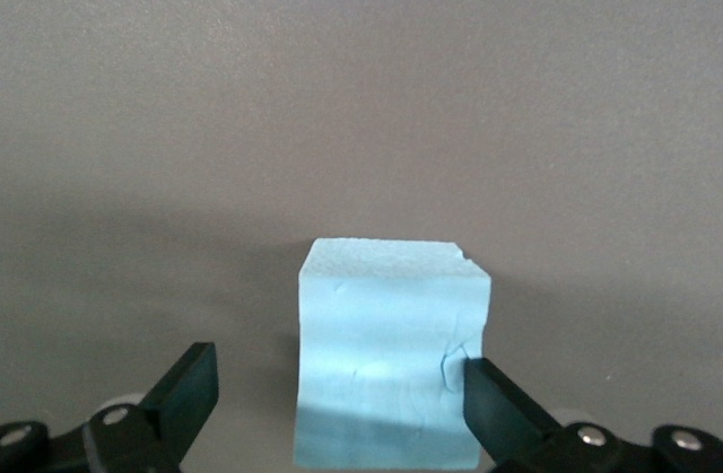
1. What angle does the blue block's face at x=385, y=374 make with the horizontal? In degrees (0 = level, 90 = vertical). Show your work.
Normal (right, down, forward): x=-0.01, y=0.15, z=-0.99
Up: x=-0.04, y=0.18, z=-0.98
Result: 3 degrees.
